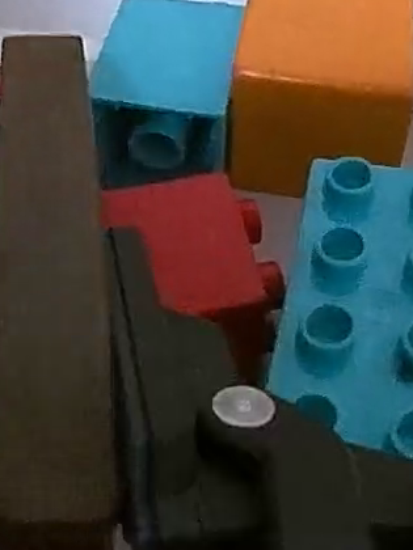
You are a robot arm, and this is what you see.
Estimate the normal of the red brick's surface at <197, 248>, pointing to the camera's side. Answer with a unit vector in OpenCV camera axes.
(0.02, -0.56, -0.83)
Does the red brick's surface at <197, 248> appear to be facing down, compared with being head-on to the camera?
no
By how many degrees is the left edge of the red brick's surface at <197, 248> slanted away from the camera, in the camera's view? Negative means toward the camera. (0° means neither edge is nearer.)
-1
